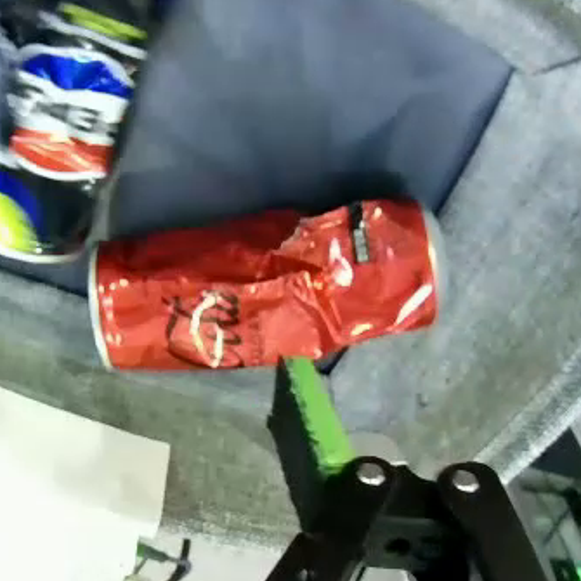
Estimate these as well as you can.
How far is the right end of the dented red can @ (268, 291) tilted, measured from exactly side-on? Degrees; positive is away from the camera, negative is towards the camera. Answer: 2
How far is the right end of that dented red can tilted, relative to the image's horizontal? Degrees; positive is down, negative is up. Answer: -10
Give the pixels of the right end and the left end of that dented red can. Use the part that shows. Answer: (442, 256) and (92, 321)
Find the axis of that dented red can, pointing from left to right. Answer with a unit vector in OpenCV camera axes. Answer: [0.98, -0.18, 0.06]
